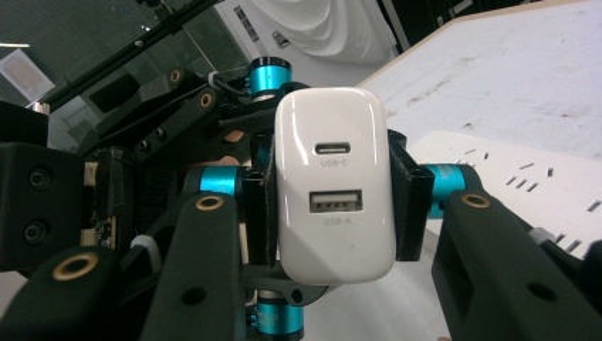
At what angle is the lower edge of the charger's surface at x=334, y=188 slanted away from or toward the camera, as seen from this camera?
0 deg
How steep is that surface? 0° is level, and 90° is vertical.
65 deg
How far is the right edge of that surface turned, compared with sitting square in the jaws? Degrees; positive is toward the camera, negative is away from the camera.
-3
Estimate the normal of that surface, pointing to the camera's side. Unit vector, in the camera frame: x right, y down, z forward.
(0.05, -0.06, -1.00)
